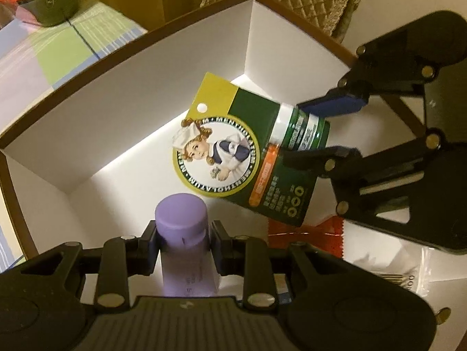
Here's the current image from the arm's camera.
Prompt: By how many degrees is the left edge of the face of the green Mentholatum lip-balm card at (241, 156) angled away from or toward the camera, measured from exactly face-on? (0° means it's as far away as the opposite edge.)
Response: 3 degrees toward the camera

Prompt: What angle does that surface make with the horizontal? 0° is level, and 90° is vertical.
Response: 10 degrees

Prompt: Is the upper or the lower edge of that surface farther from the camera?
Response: the upper edge

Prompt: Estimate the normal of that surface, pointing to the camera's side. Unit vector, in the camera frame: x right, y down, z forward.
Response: [0.03, -0.17, -0.98]

